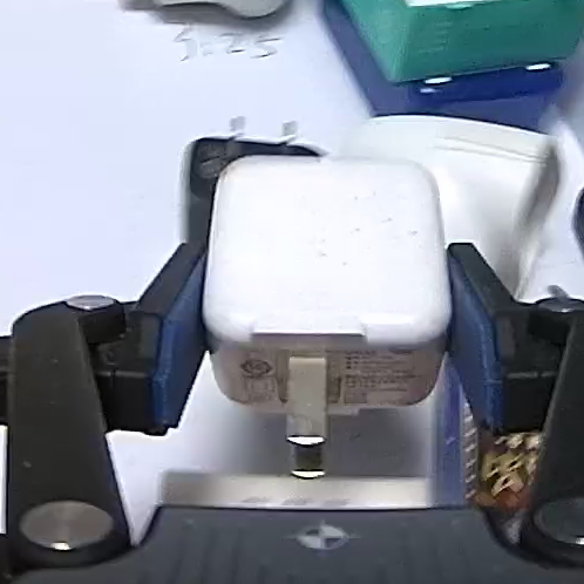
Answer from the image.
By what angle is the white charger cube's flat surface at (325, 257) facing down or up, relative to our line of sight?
Up by 37°.
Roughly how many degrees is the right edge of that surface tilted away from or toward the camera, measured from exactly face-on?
0°.
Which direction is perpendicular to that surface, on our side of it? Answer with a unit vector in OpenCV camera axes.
(-0.03, -0.57, -0.82)
